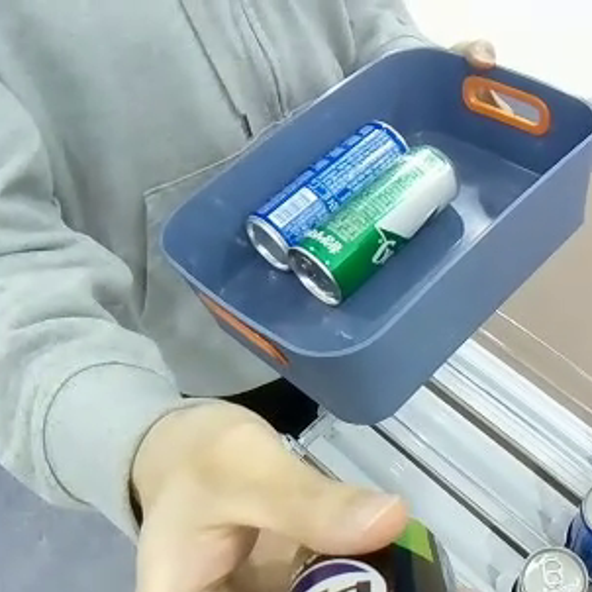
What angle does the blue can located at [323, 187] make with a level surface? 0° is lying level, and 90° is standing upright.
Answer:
0 degrees
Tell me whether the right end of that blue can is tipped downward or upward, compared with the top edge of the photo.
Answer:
Up
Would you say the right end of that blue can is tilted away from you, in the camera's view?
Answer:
Yes
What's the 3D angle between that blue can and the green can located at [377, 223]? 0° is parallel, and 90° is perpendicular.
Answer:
3 degrees
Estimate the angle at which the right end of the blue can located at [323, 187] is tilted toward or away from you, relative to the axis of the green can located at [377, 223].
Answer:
0 degrees
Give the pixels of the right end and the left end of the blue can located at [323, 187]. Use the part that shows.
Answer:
[397, 132] and [252, 245]
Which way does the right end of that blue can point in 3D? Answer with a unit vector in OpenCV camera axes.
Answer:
[0.72, -0.63, 0.29]
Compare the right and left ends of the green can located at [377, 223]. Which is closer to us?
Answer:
Left
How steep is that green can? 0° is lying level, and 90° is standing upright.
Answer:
2 degrees
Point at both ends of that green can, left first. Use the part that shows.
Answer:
[308, 289] and [447, 159]
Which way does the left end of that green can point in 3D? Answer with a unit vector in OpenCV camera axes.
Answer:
[-0.68, 0.67, -0.29]
